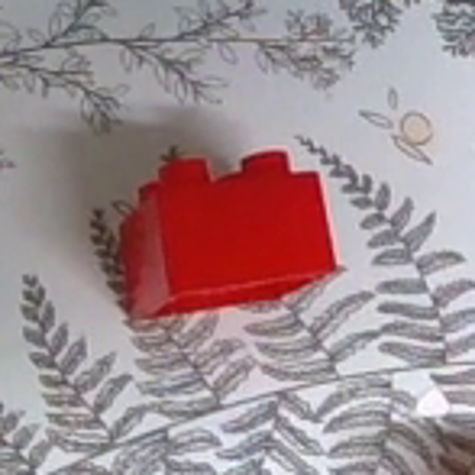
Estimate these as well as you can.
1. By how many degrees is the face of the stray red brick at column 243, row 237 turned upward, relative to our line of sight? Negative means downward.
12
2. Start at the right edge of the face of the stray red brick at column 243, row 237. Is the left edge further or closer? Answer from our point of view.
closer
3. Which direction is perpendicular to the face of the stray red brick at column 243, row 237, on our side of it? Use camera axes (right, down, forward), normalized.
x=0.24, y=-0.19, z=-0.95
